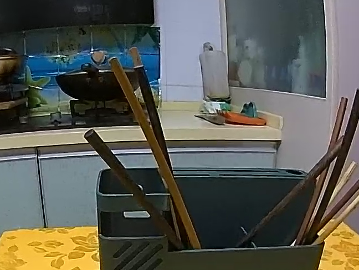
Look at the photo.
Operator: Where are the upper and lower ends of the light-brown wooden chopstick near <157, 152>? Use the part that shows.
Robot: <112, 58> and <197, 249>
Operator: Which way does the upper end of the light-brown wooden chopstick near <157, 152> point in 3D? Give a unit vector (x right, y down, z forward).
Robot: [-0.37, -0.89, -0.25]
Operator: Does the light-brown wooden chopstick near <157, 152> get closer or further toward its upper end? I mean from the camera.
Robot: closer
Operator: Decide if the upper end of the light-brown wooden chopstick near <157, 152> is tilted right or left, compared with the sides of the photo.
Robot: left
